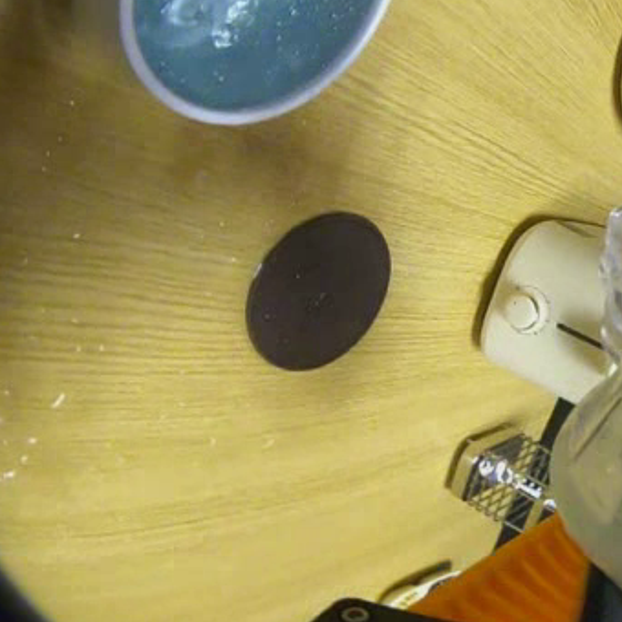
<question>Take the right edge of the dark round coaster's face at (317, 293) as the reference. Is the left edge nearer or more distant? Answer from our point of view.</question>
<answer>nearer</answer>
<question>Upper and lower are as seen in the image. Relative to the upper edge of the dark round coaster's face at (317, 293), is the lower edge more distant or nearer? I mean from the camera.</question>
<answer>more distant</answer>
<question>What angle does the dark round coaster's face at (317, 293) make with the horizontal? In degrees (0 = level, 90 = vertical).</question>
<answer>1°</answer>
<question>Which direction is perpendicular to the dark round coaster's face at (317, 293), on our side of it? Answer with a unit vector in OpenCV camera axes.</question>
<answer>[0.59, 0.43, -0.68]</answer>
